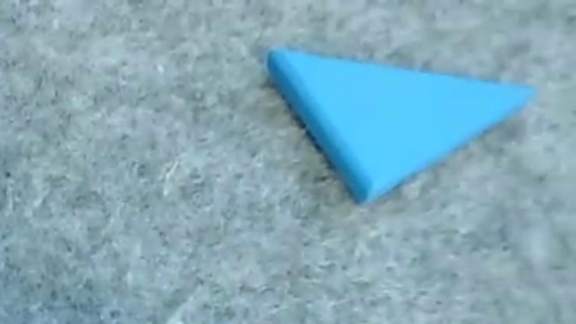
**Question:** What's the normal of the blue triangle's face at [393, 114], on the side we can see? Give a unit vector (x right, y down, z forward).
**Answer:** x=0.15, y=-0.40, z=-0.90

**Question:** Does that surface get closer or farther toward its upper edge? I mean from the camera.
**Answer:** farther

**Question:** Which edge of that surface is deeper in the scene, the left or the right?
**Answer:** the right edge

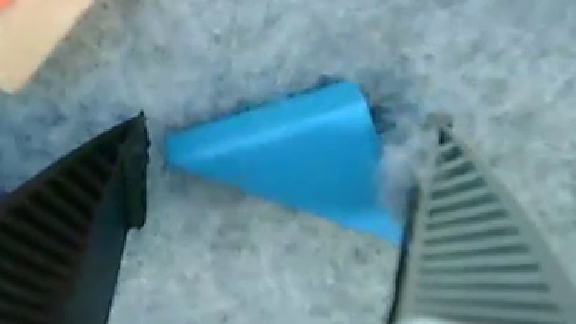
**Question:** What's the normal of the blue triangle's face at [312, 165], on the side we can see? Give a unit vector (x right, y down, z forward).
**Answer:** x=0.09, y=0.61, z=-0.79

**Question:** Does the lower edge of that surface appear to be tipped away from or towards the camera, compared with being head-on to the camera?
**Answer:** away from the camera

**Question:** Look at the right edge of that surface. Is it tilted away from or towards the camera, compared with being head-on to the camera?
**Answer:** away from the camera

